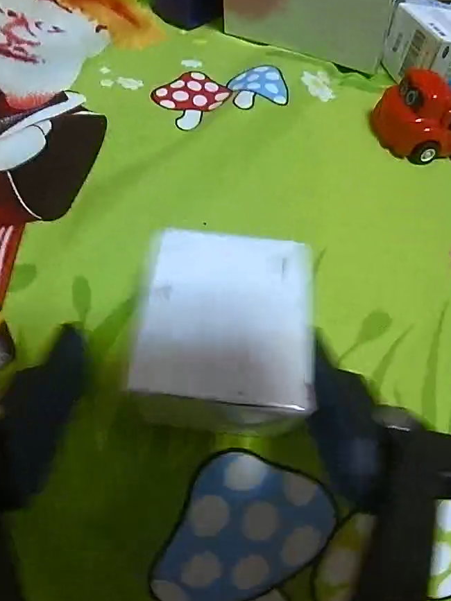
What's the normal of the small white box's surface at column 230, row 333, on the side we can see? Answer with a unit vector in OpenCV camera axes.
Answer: (0.08, -0.45, -0.89)
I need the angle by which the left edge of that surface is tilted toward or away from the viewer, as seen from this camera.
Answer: 6° toward
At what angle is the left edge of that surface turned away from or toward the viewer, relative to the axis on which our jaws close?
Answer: 1° away
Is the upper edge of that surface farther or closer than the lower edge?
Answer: farther
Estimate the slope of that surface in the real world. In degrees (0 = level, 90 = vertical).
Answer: 2°
